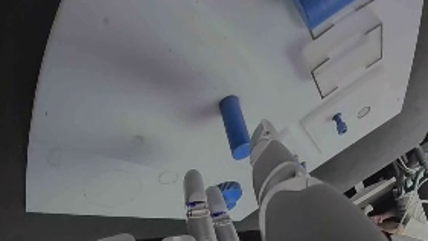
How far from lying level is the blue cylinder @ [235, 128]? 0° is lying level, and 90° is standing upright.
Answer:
85 degrees.
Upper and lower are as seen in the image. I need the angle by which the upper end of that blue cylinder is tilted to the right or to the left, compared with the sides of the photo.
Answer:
14 degrees to the left.
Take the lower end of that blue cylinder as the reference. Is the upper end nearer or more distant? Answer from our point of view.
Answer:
More distant.
